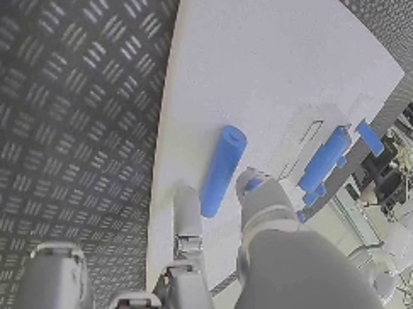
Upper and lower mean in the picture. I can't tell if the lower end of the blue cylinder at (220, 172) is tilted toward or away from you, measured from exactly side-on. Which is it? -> away from me
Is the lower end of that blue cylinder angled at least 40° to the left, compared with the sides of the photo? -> no
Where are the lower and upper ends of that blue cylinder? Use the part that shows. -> (204, 216) and (237, 128)
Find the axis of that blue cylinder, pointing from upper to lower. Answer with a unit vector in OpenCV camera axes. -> x=-0.29, y=0.75, z=0.60
